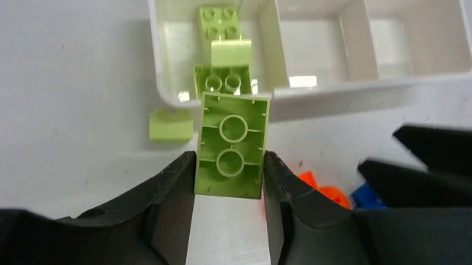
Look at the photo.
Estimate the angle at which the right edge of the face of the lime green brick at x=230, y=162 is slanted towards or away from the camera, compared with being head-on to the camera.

away from the camera by 3°

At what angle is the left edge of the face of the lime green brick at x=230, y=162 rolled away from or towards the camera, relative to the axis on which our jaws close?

towards the camera by 6°

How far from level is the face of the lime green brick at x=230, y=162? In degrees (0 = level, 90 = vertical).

11°

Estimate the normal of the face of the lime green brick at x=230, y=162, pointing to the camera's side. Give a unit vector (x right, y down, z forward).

[0.06, 0.00, -1.00]

